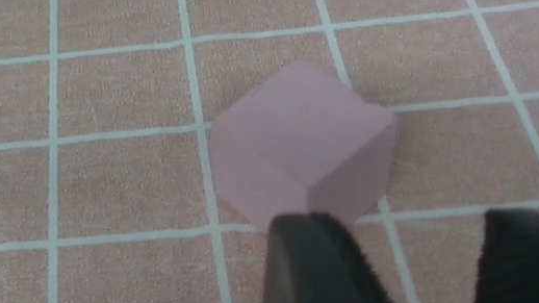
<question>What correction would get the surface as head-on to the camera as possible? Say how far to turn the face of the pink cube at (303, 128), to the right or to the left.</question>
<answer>Turn it left by 3°.</answer>
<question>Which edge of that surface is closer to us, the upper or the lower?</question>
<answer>Lower.</answer>
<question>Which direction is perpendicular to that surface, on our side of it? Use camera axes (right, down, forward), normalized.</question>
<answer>[0.02, -0.63, -0.78]</answer>
